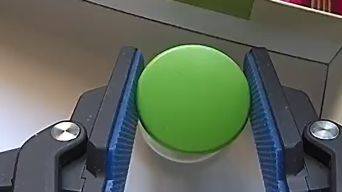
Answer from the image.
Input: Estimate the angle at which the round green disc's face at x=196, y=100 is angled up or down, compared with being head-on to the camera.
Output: 13° up
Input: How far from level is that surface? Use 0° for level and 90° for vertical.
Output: 5°
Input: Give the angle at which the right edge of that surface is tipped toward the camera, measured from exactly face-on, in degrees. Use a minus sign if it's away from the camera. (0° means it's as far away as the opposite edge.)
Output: -4
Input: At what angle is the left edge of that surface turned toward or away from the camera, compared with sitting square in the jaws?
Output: 3° toward
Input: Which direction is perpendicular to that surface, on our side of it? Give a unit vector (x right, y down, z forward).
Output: [0.01, -0.24, -0.97]
